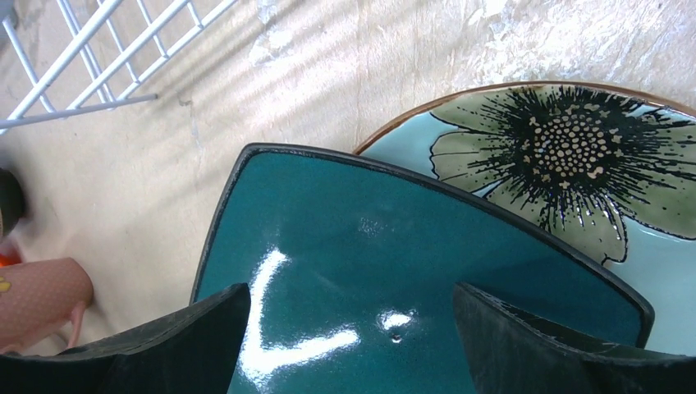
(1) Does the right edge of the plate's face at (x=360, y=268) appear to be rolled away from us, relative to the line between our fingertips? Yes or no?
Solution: No.
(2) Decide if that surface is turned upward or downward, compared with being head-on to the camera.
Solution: Down.
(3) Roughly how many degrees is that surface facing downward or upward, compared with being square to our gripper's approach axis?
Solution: Up by 30°.
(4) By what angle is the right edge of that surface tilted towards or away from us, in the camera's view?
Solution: Towards by 17°.
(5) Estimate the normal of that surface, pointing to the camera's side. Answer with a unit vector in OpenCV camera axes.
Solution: x=-0.30, y=0.20, z=-0.93
